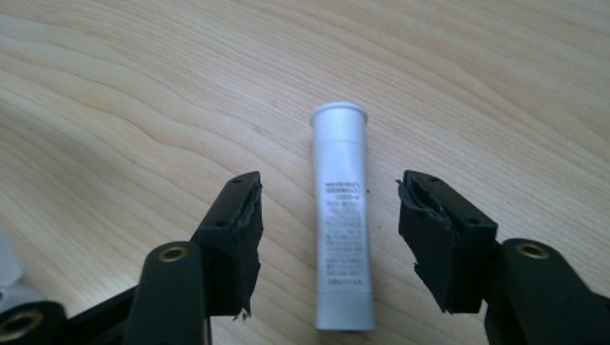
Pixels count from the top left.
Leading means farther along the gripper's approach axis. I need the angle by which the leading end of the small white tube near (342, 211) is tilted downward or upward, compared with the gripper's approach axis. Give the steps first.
Ends: upper (340, 102); lower (344, 330)
Axis, lower to upper (right, down, forward): [0.02, -0.93, 0.38]
Fingers: [-0.01, -0.31, 0.95]
Result: 50 degrees up
